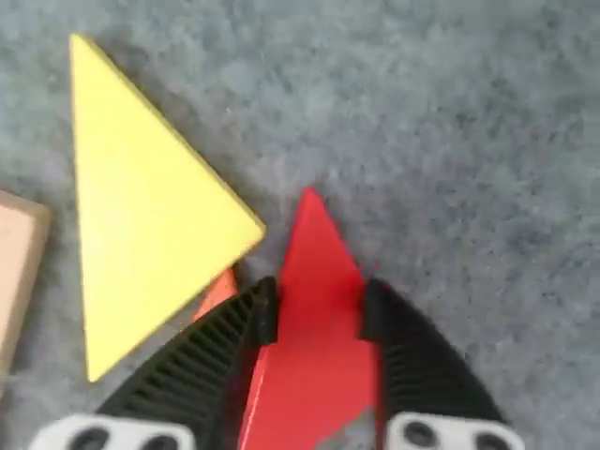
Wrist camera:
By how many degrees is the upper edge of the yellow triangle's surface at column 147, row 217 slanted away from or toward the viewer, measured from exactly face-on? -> 14 degrees toward the viewer
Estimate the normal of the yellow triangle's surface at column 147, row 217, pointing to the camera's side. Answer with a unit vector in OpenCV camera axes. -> x=0.06, y=0.25, z=-0.97
